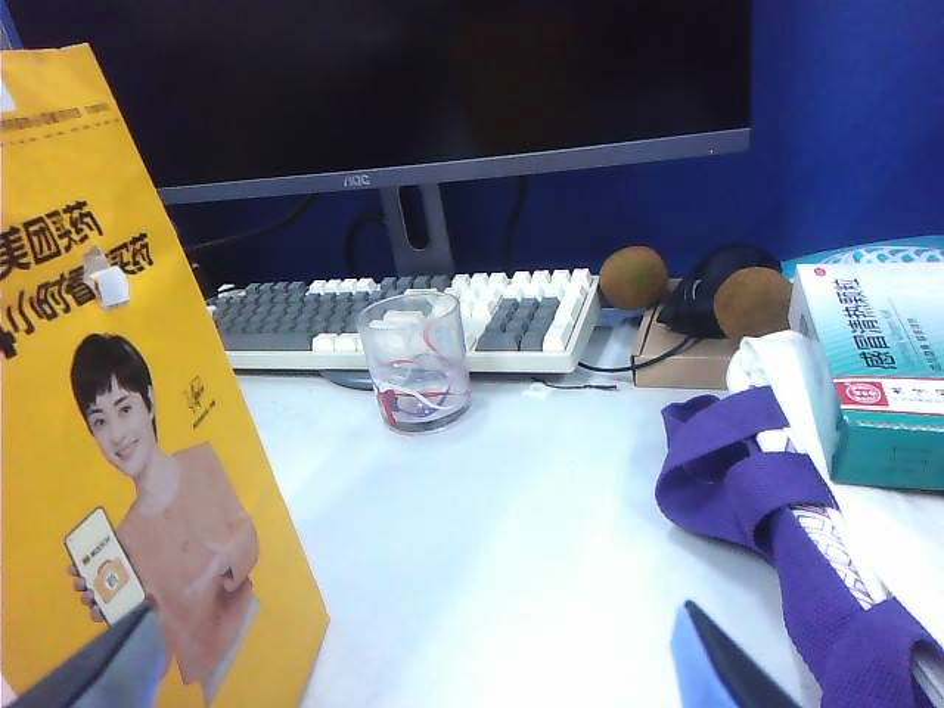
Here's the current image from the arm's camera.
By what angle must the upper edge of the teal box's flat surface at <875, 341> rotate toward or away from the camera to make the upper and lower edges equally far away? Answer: Turn it 59 deg toward the camera.
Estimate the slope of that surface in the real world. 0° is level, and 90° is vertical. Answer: 7 deg.
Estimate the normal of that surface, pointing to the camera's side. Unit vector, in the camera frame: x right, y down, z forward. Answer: [-0.19, -0.84, -0.51]
